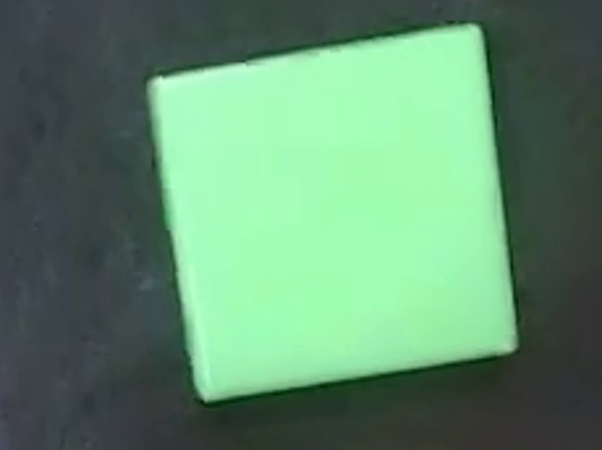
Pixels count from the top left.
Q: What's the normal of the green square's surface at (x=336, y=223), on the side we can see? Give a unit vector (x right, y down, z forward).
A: (0.12, 0.03, -0.99)
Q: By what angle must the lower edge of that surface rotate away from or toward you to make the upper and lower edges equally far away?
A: turn it toward me by 2 degrees
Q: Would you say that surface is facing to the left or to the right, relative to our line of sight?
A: right
